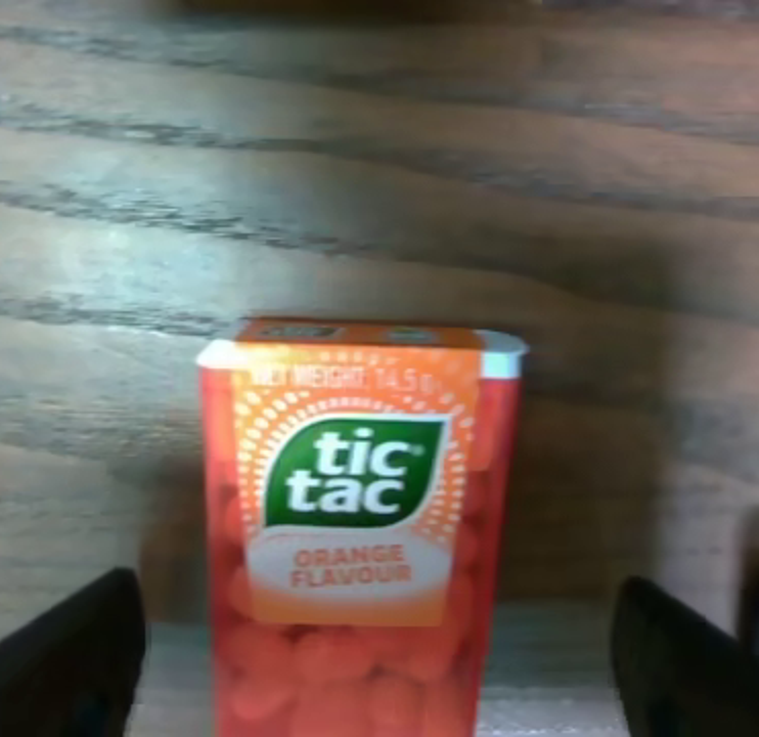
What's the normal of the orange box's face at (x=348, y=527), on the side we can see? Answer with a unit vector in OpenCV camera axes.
x=0.05, y=0.23, z=-0.97
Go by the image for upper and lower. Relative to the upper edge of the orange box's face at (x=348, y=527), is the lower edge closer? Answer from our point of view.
No.
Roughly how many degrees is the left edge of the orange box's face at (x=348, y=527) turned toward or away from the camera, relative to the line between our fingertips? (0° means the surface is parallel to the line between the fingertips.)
3 deg toward.
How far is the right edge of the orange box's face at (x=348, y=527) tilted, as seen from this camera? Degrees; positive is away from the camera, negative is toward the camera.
1
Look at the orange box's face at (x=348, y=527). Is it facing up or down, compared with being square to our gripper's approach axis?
Up.
